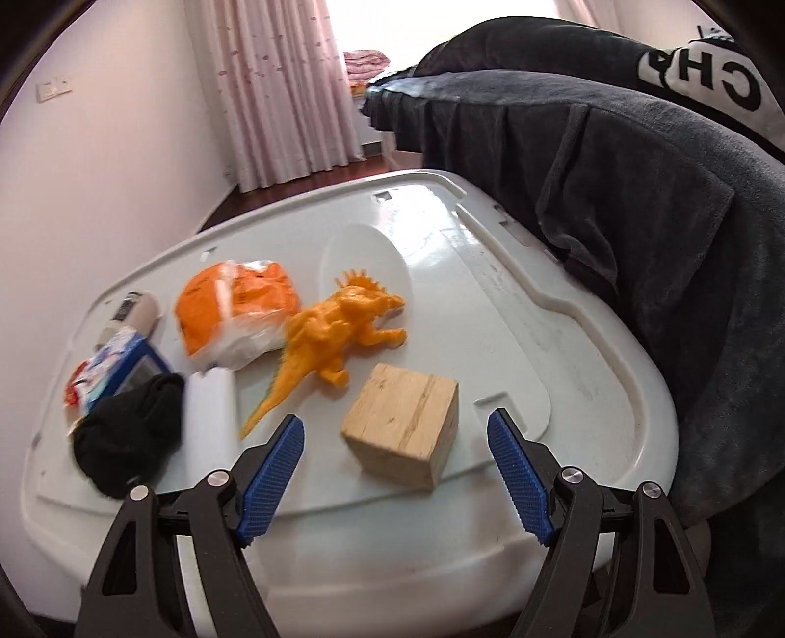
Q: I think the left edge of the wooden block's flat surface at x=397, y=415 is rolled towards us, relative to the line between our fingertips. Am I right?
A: no
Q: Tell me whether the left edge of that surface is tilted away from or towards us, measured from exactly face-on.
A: away
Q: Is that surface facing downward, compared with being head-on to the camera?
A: no
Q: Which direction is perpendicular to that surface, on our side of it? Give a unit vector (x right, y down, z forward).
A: x=-0.15, y=-0.73, z=-0.67
